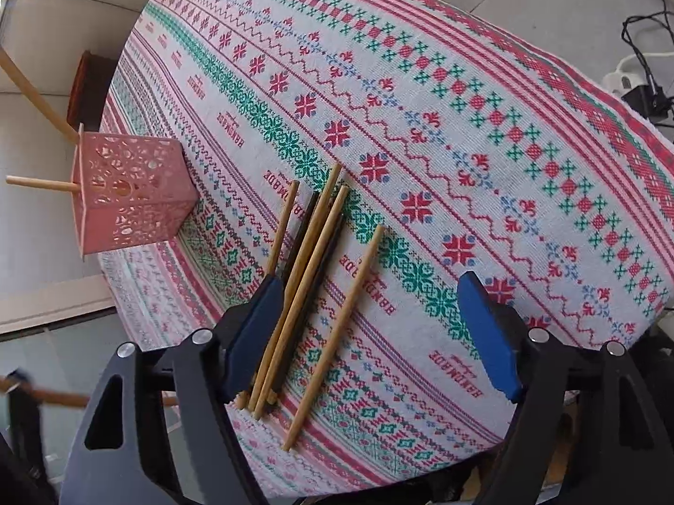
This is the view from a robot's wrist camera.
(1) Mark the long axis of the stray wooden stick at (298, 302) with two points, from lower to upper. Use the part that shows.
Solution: (254, 418) and (346, 185)
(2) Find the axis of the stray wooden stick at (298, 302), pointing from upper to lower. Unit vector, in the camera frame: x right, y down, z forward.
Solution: [-0.37, 0.84, 0.39]
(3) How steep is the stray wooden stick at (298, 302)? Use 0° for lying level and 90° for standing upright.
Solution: 2°
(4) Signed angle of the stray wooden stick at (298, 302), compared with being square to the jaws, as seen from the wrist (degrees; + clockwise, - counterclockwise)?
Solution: 24
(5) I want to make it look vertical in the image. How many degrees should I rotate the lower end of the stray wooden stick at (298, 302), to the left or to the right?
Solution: Turn it 22° to the right
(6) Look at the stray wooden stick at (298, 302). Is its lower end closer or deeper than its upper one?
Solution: Deeper
